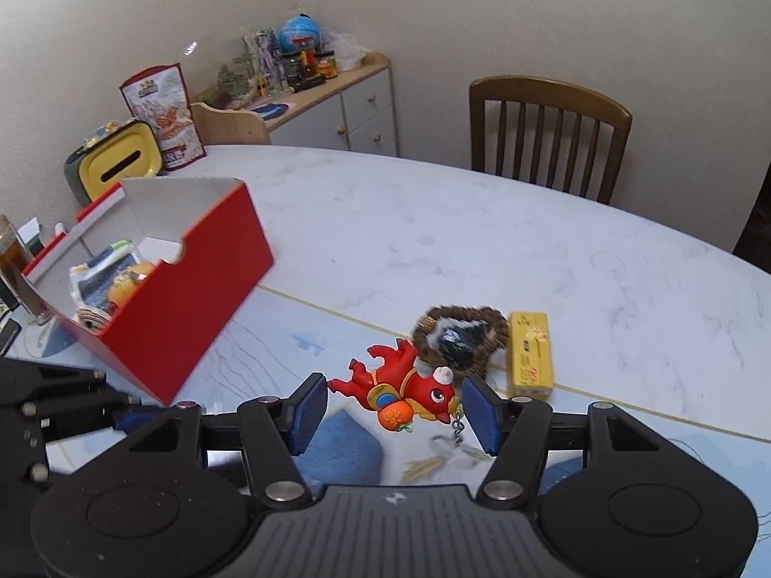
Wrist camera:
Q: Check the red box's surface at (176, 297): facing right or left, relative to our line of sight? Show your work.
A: Normal (right, down, forward): [0.92, 0.19, -0.33]
Result: Right
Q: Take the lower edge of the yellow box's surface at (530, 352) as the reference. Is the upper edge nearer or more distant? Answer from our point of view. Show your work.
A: Normal (right, down, forward): [-0.10, -0.68, -0.73]
Result: More distant
